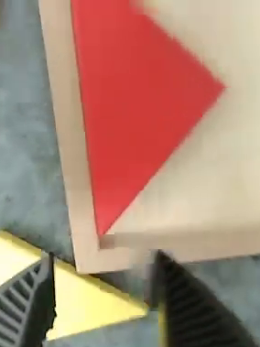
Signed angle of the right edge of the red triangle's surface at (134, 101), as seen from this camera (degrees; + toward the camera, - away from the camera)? -7
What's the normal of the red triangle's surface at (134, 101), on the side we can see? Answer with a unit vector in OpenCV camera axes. [0.11, 0.20, -0.97]
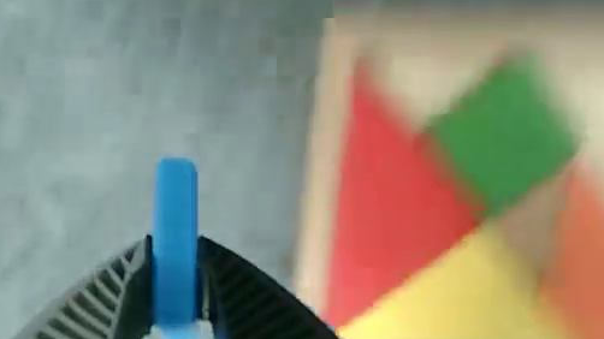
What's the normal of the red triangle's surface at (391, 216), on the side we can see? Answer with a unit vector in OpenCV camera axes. [0.09, 0.33, -0.94]
